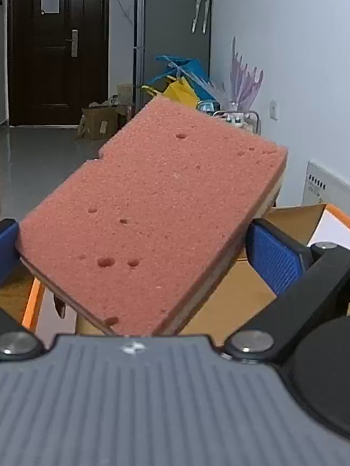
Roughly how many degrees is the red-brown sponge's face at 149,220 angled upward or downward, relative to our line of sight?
33 degrees upward
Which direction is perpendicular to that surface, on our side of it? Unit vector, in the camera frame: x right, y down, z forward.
(-0.02, -0.51, -0.86)
